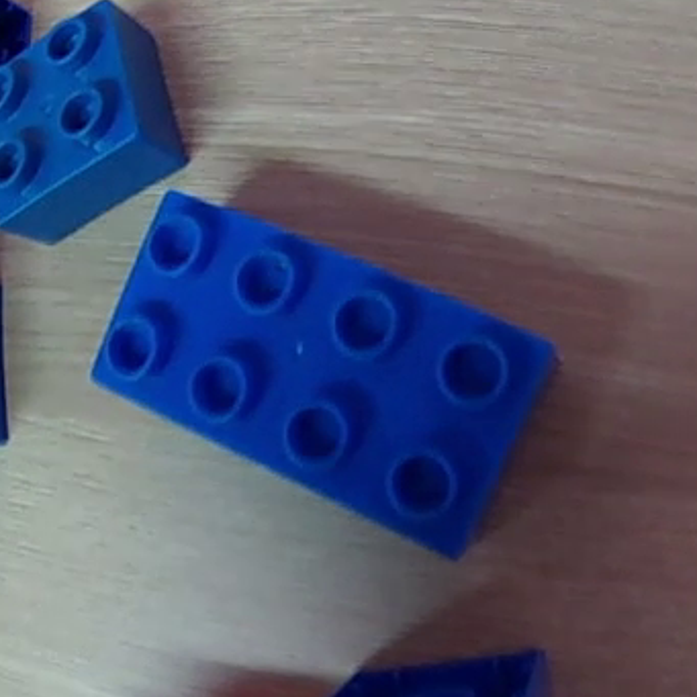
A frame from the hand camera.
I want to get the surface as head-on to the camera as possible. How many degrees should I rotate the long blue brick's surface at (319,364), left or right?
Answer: turn it right by 18°
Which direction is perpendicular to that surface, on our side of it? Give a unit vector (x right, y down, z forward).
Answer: (-0.28, -0.11, -0.95)
